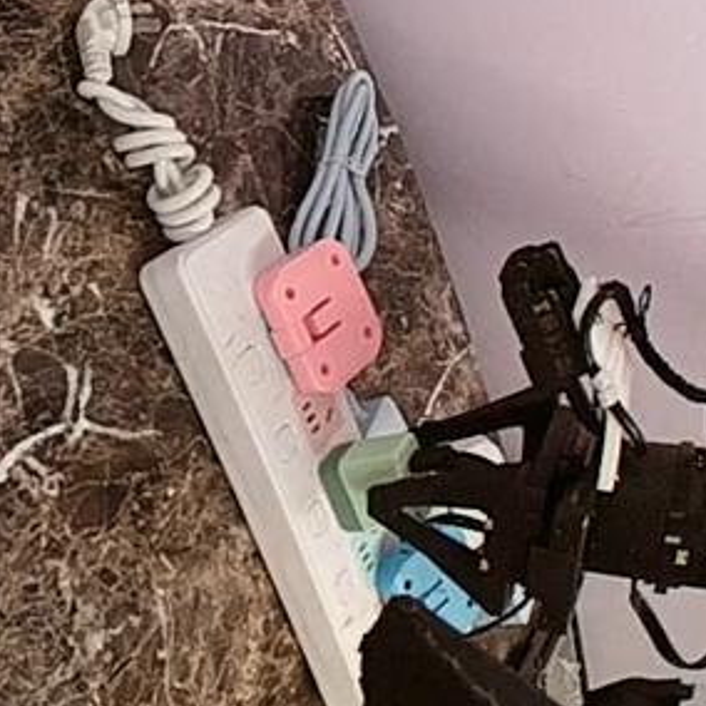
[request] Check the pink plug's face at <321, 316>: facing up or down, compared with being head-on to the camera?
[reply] Up.
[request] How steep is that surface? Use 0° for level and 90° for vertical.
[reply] 14°.
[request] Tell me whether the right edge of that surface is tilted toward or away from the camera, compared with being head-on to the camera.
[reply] Away.
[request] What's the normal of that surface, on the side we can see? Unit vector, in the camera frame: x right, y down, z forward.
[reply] [0.72, -0.07, -0.69]
